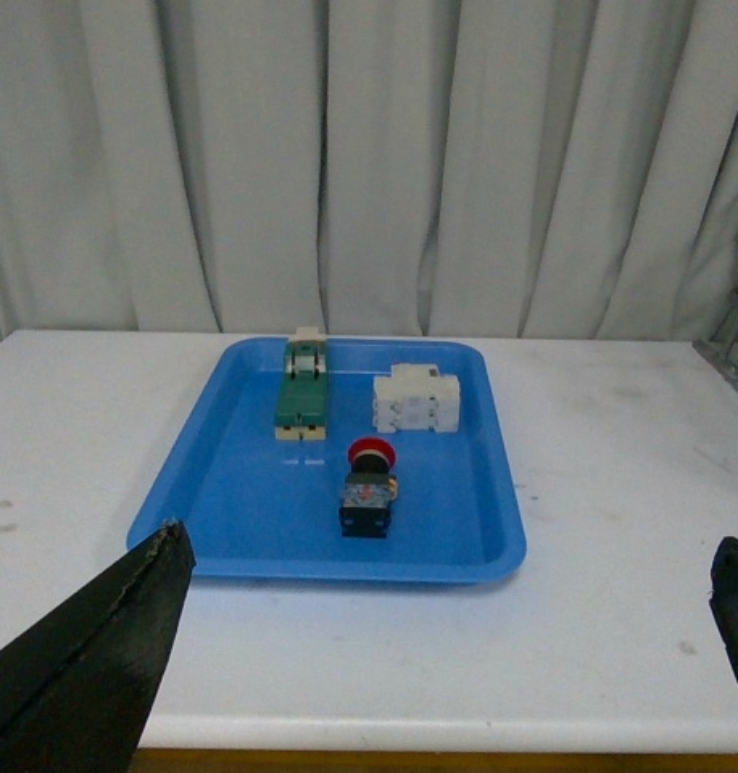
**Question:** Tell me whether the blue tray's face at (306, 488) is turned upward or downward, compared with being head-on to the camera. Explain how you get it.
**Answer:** Normal (right, down, forward): x=0.00, y=-0.85, z=-0.52
Result: Up.

